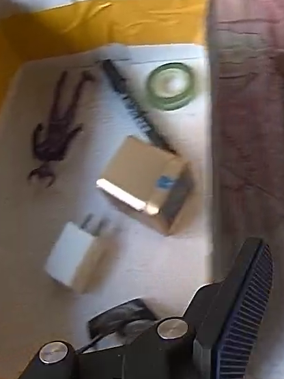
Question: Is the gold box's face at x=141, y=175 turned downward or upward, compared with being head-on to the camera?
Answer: Upward

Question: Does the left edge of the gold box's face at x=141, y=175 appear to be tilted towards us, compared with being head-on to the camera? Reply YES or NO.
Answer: NO

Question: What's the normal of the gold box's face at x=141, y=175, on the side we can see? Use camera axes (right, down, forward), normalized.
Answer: x=-0.28, y=-0.41, z=-0.87

